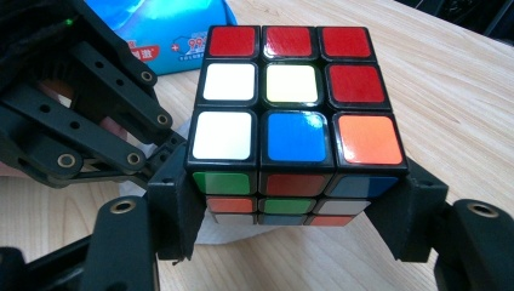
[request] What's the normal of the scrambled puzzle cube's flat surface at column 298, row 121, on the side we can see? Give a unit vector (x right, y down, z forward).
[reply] [0.02, -0.48, -0.88]
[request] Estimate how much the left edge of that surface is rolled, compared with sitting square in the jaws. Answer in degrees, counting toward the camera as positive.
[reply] 1
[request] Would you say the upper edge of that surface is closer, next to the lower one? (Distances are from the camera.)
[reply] No
